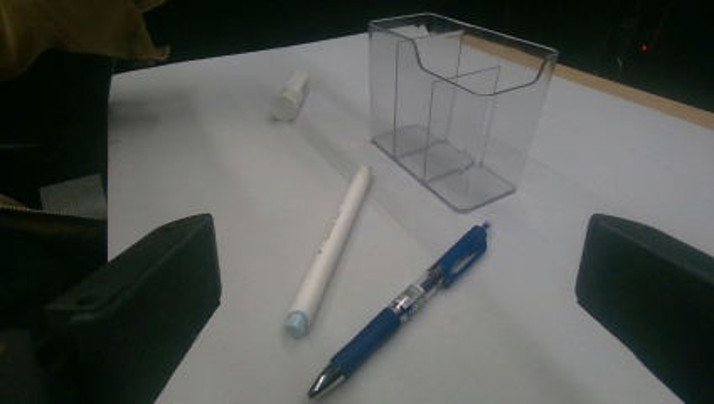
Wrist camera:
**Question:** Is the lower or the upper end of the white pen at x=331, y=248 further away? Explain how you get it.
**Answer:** Ends: lower x=291, y=335; upper x=367, y=166
Axis, upper to lower (right, down, forward): [-0.26, 0.60, -0.76]
Result: the upper end

